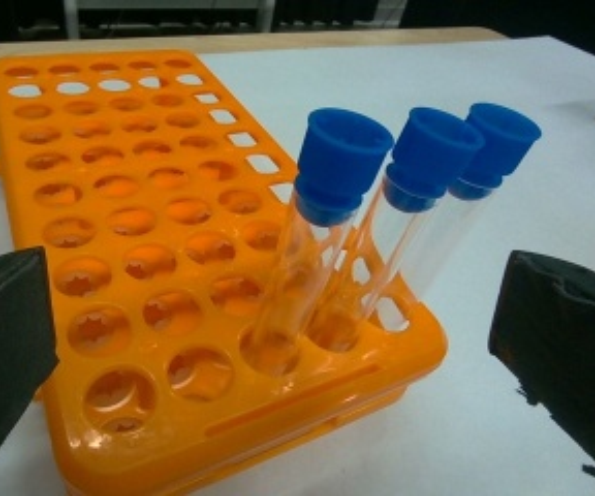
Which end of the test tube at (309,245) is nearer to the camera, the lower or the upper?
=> Upper.
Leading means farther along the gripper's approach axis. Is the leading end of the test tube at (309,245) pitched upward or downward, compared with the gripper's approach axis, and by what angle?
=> Down by 58 deg.
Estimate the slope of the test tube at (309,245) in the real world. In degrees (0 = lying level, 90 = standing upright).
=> 85 deg.
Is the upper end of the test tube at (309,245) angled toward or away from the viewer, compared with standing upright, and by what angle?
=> Toward by 5 deg.
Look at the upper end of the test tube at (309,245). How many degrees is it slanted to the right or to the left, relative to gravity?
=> Right by 1 deg.
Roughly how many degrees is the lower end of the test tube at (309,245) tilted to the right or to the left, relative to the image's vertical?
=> Left by 20 deg.
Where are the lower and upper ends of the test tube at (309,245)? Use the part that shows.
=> (263,372) and (357,113)
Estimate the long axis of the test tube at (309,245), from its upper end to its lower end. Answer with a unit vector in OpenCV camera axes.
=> x=-0.21, y=0.65, z=0.73
